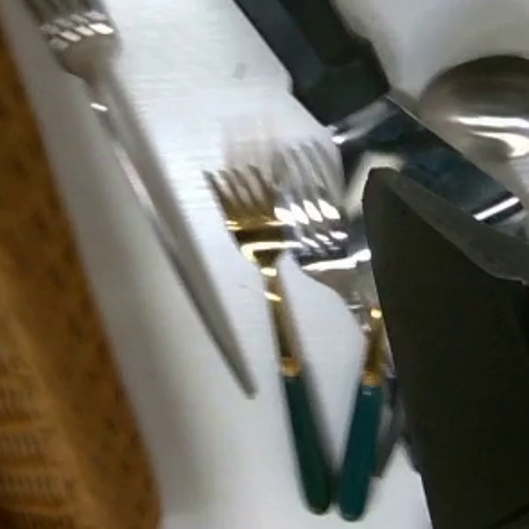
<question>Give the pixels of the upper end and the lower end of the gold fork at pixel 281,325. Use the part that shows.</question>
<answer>244,163 and 324,511</answer>
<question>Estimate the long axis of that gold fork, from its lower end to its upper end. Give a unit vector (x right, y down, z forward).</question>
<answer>(-0.19, -0.84, -0.51)</answer>
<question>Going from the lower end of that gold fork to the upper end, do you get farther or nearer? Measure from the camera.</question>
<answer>Nearer.</answer>
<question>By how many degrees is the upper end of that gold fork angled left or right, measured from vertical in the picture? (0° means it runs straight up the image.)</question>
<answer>13 degrees left.</answer>
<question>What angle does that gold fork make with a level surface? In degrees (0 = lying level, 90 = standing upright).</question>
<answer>3 degrees.</answer>
